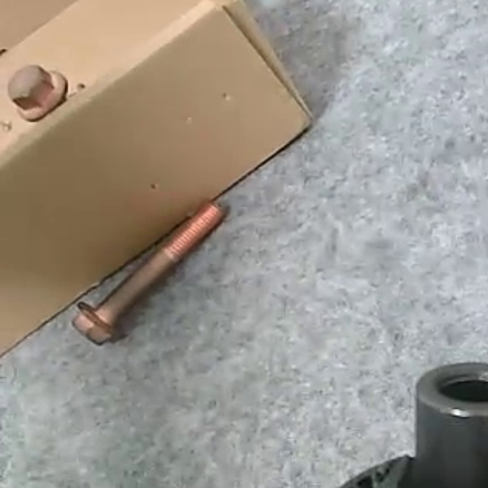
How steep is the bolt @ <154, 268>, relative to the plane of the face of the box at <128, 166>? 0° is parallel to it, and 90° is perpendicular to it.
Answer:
17°.
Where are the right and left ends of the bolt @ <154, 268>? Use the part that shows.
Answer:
<220, 204> and <85, 336>
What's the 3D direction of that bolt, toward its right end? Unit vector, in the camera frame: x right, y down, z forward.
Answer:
[0.69, -0.72, 0.06]
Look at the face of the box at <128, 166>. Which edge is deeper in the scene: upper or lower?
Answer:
Lower.
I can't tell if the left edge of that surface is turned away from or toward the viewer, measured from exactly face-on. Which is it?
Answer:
Toward.
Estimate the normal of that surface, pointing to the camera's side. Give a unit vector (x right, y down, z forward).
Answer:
[0.33, 0.66, -0.67]
